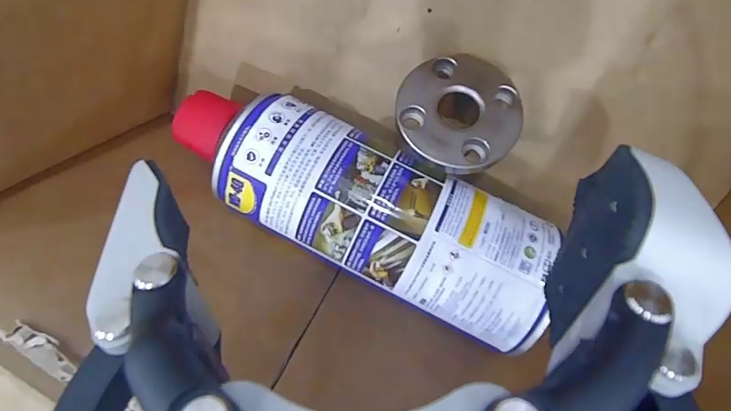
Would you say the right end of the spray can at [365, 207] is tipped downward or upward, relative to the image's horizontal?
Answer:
Downward.
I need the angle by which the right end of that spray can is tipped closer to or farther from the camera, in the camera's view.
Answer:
Closer to the camera by 6 degrees.
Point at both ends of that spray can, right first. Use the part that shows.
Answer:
[554, 310] and [180, 105]
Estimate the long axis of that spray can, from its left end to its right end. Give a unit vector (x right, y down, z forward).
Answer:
x=0.88, y=0.48, z=-0.08
